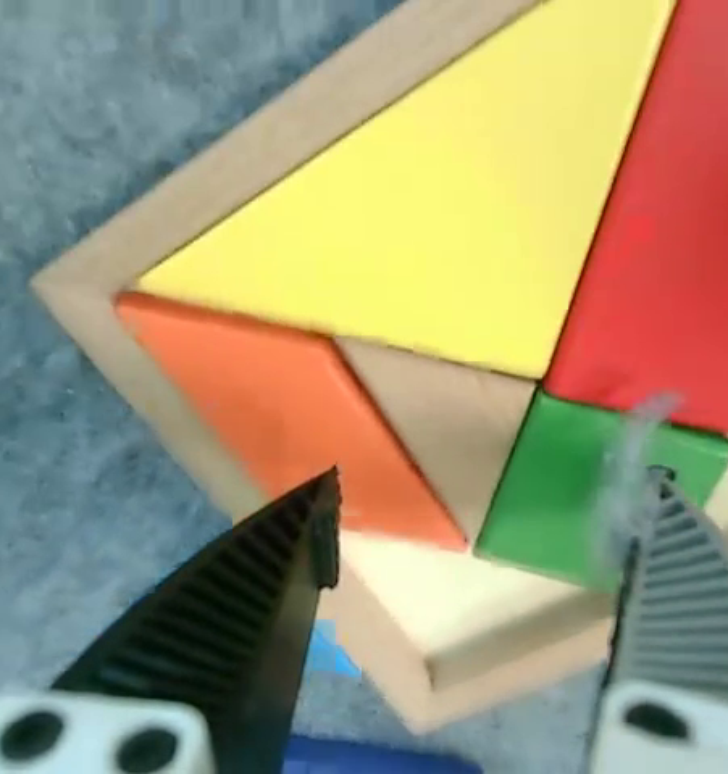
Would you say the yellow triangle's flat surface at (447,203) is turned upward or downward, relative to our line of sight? Down
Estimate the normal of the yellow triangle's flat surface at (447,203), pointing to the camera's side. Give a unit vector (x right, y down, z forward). x=-0.08, y=0.43, z=-0.90
